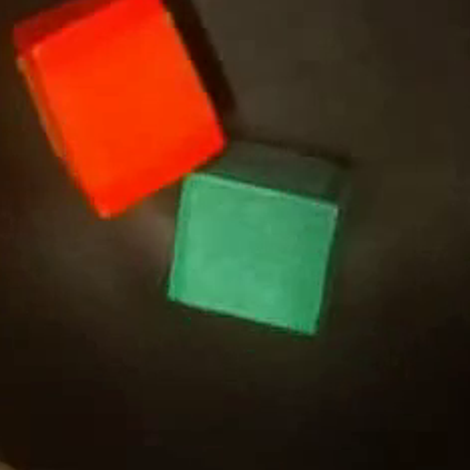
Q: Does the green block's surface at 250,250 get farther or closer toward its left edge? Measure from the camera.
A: farther
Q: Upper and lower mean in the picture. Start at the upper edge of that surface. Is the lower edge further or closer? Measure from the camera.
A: further
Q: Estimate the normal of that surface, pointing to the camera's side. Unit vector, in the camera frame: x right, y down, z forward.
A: (-0.26, 0.46, -0.85)
